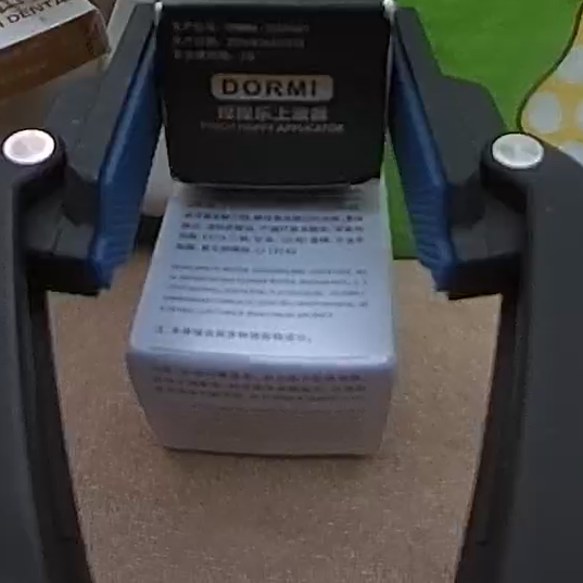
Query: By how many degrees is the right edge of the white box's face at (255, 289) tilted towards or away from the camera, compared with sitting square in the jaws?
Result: 4 degrees towards
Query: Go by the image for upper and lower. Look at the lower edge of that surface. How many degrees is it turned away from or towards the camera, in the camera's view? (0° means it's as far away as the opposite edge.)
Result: 36 degrees towards
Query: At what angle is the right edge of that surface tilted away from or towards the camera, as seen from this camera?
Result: 6 degrees towards
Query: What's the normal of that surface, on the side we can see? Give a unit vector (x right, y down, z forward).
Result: (-0.06, -0.58, -0.81)
